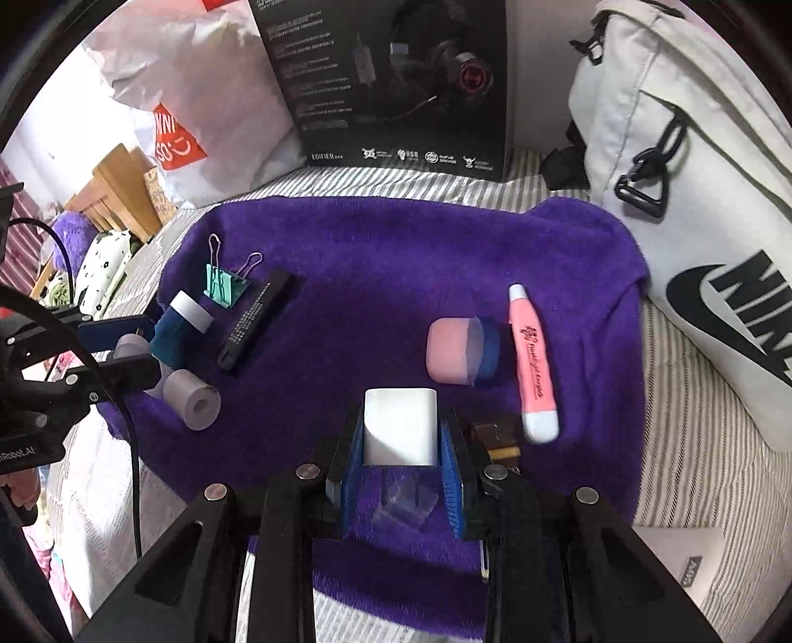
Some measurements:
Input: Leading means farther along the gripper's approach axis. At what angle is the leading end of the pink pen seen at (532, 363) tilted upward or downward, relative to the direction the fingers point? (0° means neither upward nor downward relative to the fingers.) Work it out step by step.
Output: Ends: upper (515, 284); lower (544, 443)
Axis, lower to upper (right, down, forward): (0.03, -0.84, 0.54)
Fingers: (0.02, -0.21, 0.98)
Result: upward by 45 degrees
